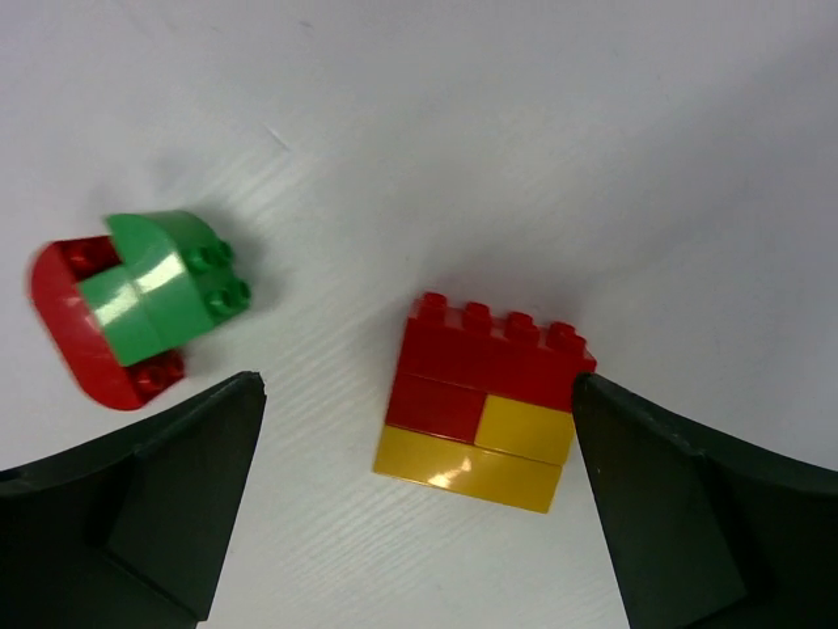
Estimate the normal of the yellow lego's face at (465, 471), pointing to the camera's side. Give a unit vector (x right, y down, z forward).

(-0.05, 0.25, -0.97)

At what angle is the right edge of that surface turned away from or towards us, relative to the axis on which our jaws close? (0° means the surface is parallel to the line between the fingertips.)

Towards us by 2 degrees.

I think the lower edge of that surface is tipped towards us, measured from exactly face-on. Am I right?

No.

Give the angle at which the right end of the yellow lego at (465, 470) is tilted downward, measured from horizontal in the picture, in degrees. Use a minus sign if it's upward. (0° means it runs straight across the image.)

16

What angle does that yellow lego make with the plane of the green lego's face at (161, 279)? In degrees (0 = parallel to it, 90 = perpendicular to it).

1 degree.

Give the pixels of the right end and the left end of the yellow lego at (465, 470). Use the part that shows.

(556, 496) and (378, 446)

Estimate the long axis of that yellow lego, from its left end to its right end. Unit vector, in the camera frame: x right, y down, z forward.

(0.96, 0.27, 0.02)

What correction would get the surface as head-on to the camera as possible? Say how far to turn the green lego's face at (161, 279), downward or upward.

Turn it upward by 9 degrees.

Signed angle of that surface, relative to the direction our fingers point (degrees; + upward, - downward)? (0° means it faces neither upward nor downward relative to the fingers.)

38

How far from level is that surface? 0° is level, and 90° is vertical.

2 degrees.

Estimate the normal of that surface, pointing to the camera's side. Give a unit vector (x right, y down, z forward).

(-0.02, 0.20, -0.98)

